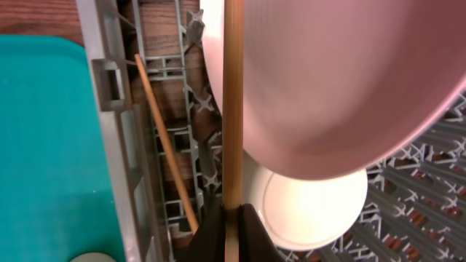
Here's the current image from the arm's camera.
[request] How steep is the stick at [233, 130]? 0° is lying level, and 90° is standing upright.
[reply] 4°.
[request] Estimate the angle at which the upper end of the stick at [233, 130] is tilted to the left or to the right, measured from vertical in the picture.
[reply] 0°.
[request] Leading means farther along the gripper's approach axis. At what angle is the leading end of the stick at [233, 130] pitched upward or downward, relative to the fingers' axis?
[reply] Upward by 74°.
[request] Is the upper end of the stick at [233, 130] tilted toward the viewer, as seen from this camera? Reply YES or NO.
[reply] YES
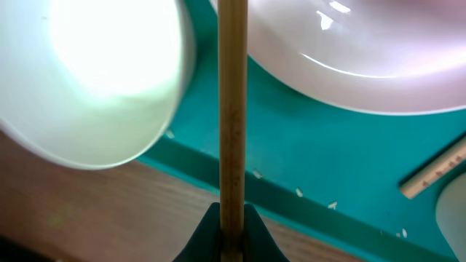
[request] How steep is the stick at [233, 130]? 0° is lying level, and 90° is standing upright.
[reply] 2°.
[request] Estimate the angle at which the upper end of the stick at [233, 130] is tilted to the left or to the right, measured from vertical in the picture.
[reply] 0°.
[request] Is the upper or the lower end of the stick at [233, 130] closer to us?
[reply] The upper end.
